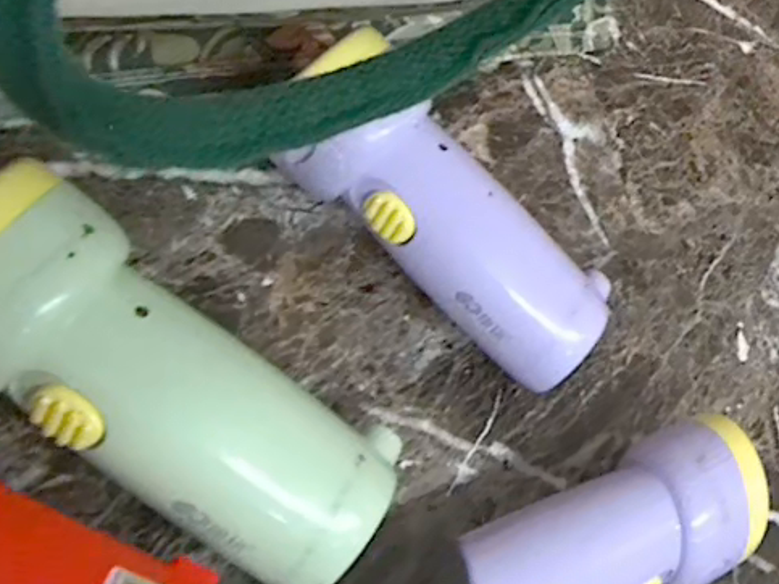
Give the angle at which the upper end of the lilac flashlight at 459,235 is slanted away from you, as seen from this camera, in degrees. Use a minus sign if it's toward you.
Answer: -6
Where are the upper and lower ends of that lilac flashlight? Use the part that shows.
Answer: 333,106 and 581,361
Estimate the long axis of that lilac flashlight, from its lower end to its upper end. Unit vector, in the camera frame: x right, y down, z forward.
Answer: (-0.71, -0.70, -0.09)
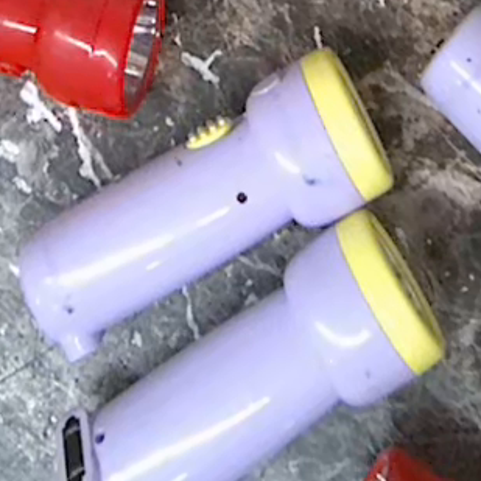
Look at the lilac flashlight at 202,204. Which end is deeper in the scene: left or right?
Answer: Left.
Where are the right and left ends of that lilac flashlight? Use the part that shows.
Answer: 365,106 and 28,308
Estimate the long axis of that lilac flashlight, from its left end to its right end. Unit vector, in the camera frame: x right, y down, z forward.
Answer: (0.86, -0.45, -0.23)
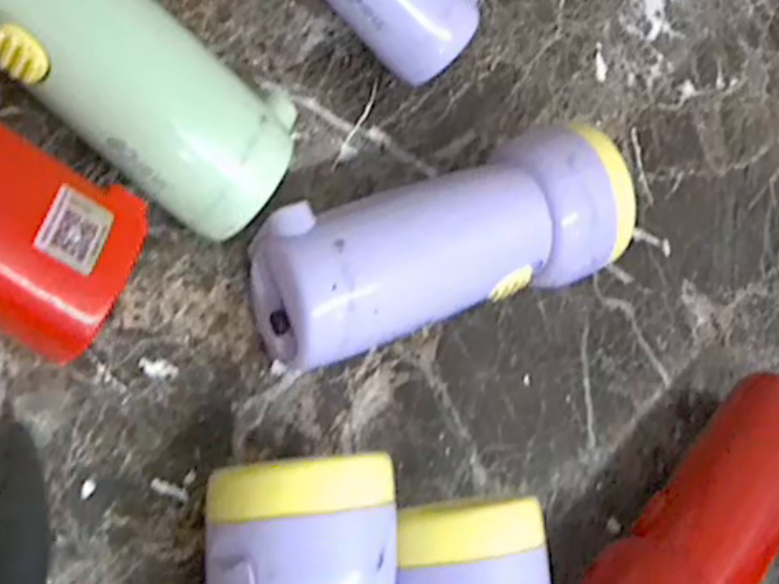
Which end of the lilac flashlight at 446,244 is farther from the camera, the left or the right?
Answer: Right.
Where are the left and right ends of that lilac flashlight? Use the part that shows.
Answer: 254,316 and 630,176
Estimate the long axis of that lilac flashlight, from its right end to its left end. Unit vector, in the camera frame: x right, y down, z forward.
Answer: (-0.82, 0.27, -0.50)
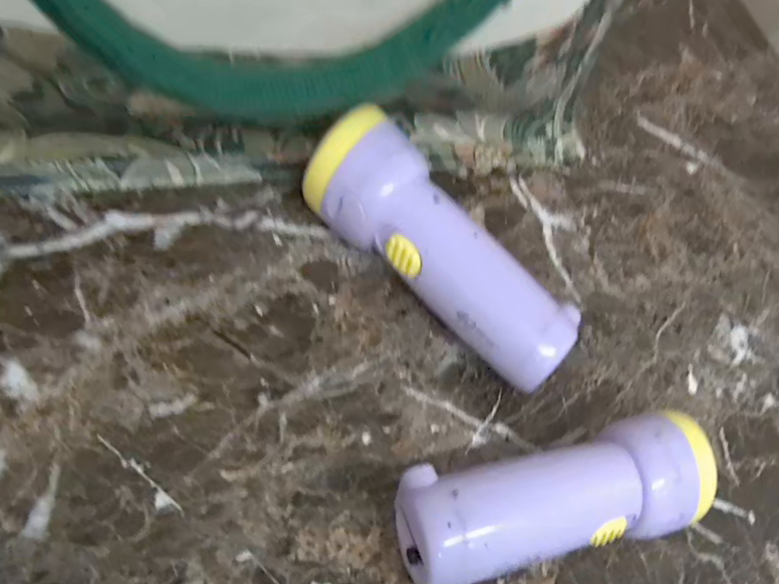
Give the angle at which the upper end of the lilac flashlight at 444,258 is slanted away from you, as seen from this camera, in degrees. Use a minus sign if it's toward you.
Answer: 6
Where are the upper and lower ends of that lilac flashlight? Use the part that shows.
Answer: 323,136 and 554,369
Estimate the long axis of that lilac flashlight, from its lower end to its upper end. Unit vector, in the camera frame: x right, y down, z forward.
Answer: (-0.73, -0.67, 0.13)
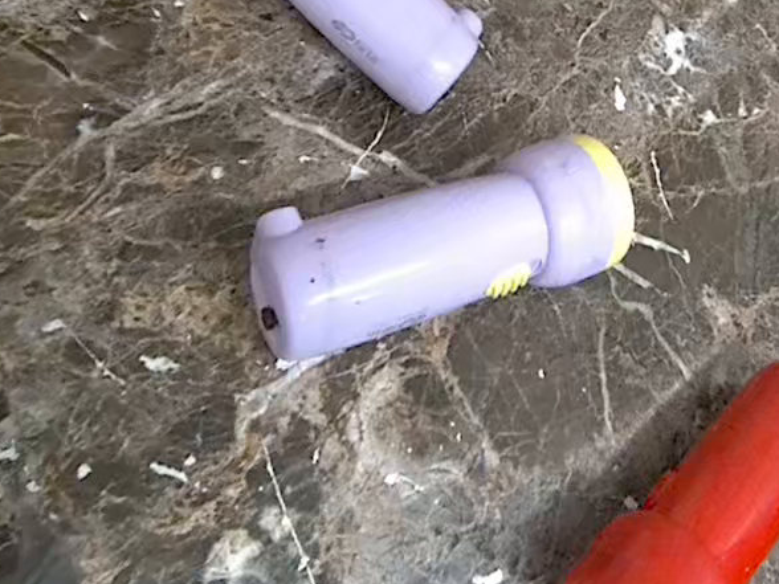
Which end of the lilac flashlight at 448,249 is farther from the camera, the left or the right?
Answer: Right.
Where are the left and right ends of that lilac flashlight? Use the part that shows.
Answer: 254,309 and 632,192
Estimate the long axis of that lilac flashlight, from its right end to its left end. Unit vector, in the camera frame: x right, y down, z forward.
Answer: (-0.89, 0.26, -0.37)
